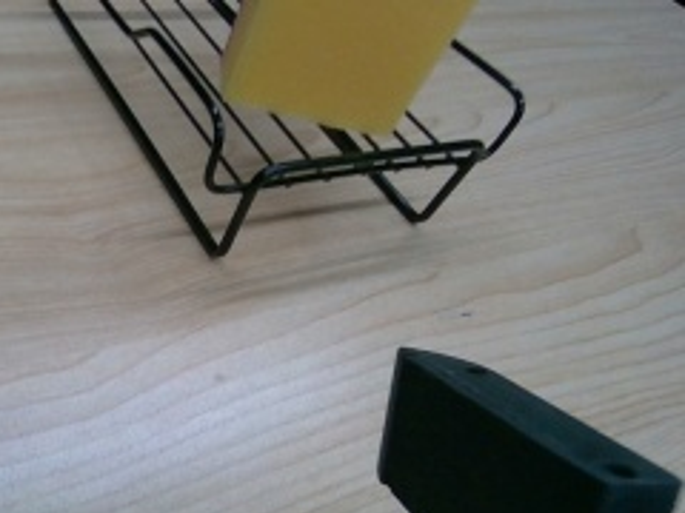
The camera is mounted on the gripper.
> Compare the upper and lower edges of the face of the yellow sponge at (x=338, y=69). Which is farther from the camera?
Lower
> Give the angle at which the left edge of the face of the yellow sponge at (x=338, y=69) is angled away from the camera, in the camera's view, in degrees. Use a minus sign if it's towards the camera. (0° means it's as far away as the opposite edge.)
-13
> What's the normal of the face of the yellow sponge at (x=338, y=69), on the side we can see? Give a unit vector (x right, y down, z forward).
(0.18, 0.69, -0.70)
